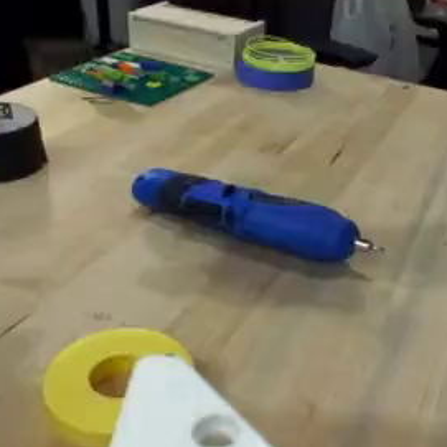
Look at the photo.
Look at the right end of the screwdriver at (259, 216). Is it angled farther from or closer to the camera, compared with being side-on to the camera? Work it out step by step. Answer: Ends: right (380, 251); left (133, 180)
Axis, left to right (right, down, forward): [0.88, 0.25, -0.41]
Result: closer
